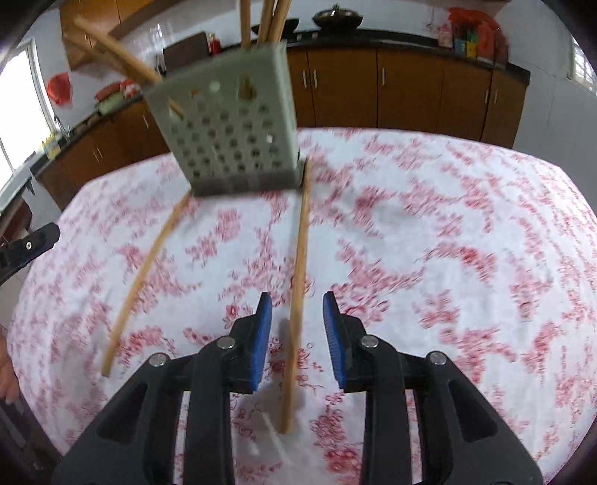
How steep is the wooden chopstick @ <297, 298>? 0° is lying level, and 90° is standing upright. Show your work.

Ends: upper <308, 160>; lower <285, 433>
Axis, lower to upper (right, down, forward): x=0.07, y=-0.78, z=0.62
Up: x=-0.12, y=-0.63, z=-0.77
Result: 0°.

